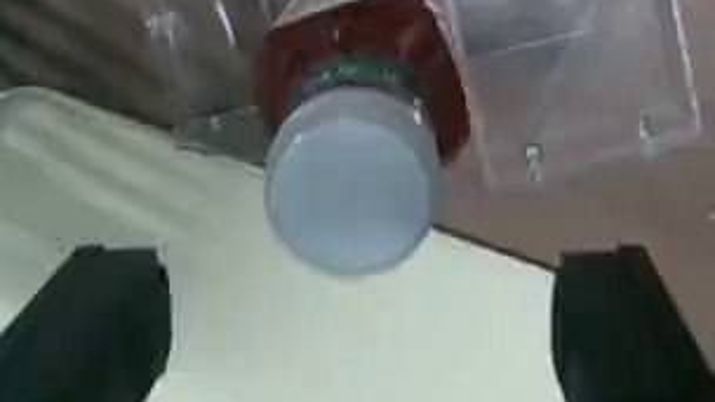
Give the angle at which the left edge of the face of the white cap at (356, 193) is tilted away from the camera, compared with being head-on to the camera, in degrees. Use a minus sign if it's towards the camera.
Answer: 3
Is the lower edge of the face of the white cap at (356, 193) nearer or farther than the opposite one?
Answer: farther
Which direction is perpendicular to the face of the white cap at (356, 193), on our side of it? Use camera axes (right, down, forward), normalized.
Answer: x=-0.04, y=0.25, z=-0.97
